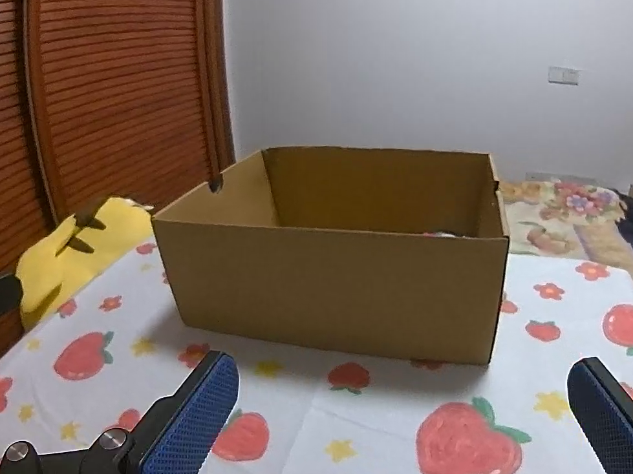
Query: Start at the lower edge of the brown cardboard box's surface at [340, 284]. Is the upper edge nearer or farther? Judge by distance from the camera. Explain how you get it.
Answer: Normal (right, down, forward): x=-0.32, y=0.49, z=-0.81
Result: nearer
